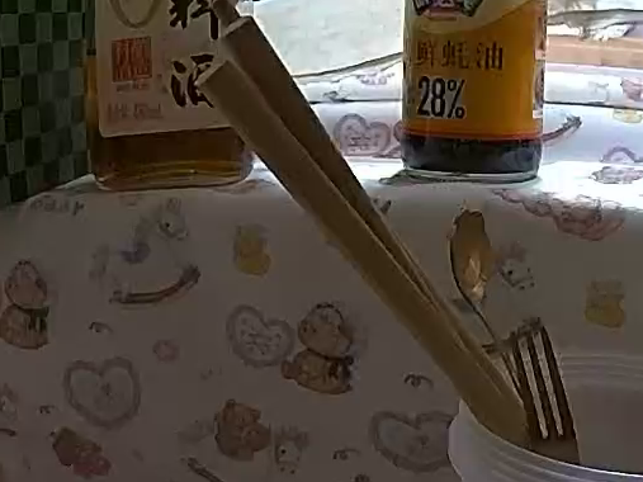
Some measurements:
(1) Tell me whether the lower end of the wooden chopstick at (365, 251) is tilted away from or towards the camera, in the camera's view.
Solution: away
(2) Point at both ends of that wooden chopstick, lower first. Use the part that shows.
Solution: (523, 438) and (209, 64)
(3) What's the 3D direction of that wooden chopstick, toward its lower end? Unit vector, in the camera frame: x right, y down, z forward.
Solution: x=0.60, y=0.68, z=0.43
